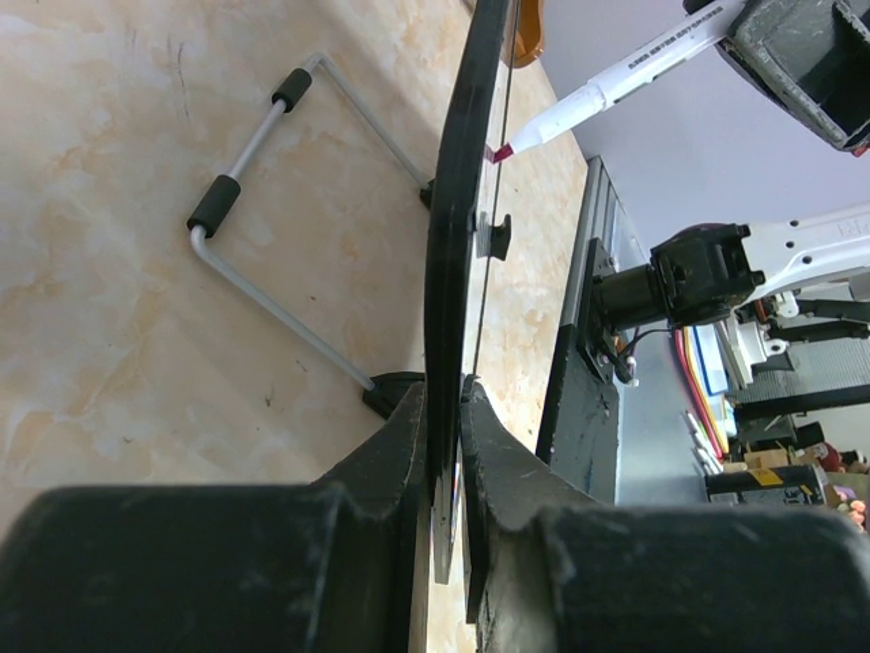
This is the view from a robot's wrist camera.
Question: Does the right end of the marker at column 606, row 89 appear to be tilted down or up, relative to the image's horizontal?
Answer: up

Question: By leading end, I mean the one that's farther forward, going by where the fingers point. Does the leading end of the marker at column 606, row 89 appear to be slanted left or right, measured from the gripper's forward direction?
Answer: right

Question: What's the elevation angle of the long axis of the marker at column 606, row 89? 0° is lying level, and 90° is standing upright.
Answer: 56°

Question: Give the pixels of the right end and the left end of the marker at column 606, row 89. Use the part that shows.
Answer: column 746, row 3 and column 493, row 159

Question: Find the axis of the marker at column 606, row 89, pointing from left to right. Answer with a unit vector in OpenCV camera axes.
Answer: x=0.85, y=-0.53, z=-0.03

